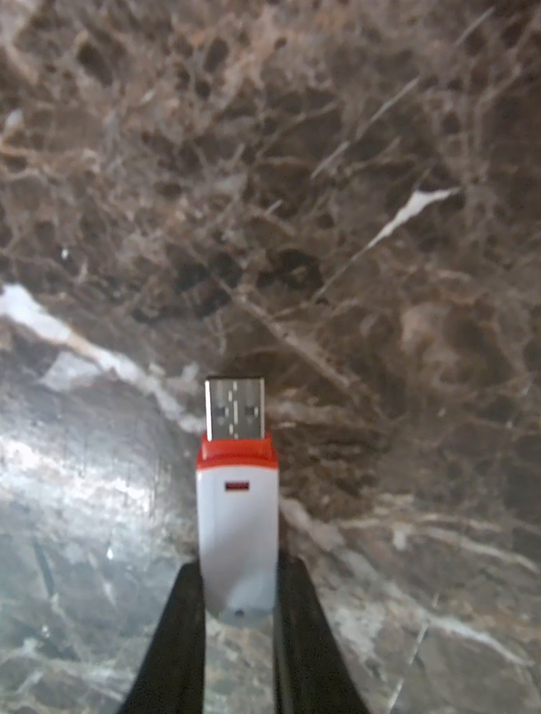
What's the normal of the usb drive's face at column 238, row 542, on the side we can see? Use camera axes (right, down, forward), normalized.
(0.04, 0.26, -0.96)

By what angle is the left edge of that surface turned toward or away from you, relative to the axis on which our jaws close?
away by 1°

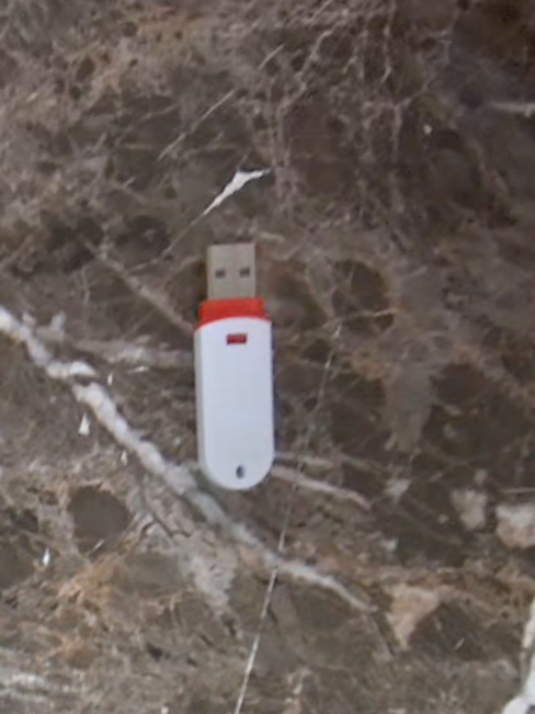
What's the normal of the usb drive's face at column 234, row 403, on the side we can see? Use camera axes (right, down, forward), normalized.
(0.32, -0.12, -0.94)

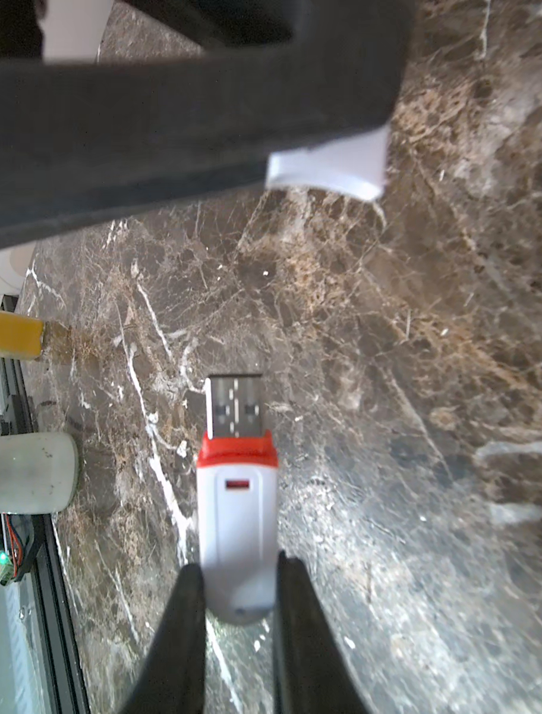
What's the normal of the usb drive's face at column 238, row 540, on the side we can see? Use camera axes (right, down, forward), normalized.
(-0.05, 0.20, -0.98)

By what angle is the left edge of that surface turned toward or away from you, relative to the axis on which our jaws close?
away by 7°

